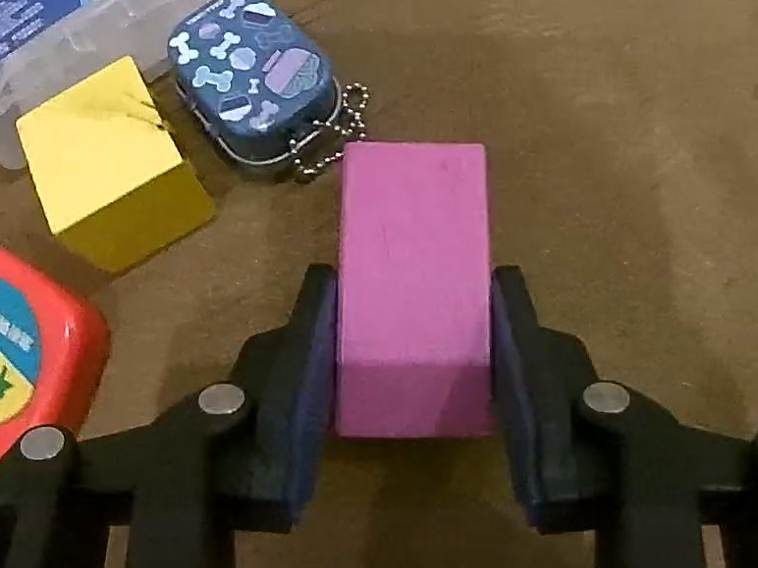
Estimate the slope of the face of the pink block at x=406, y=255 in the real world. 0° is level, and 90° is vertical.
1°.
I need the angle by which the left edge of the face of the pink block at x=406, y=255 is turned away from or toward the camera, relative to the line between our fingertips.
3° toward.
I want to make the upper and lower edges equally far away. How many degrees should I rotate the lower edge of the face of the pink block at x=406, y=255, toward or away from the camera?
Turn it 14° away from the camera.
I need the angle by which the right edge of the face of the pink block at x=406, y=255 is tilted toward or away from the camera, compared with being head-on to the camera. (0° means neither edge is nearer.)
3° away.
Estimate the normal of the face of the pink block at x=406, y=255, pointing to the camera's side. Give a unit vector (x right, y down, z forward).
x=0.00, y=-0.19, z=-0.98
